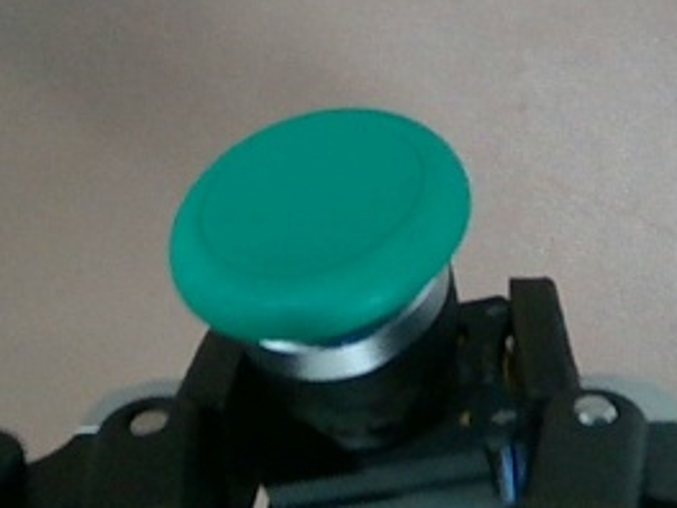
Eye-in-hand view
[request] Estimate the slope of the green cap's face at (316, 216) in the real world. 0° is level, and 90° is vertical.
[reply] 58°
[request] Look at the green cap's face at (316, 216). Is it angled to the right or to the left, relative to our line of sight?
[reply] left
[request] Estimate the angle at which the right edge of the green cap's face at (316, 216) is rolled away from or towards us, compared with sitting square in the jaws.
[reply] 6° towards
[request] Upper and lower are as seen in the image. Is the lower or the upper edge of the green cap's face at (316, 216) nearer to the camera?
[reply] lower
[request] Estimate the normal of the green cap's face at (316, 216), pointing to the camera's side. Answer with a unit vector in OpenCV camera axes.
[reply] (-0.18, -0.68, -0.71)
